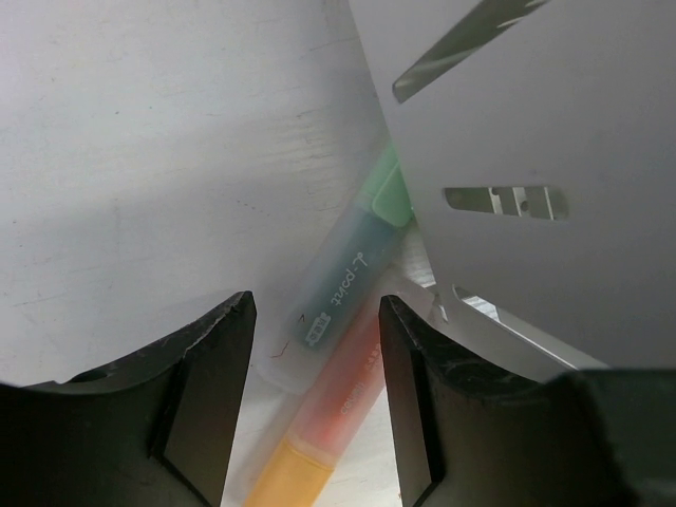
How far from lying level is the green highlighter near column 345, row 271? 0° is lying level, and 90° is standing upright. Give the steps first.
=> Ends: upper column 409, row 155; lower column 280, row 386
Axis, lower to upper (right, down, forward): (0.49, -0.87, -0.05)
Up: (0.12, 0.15, -0.98)
Result: 1 deg
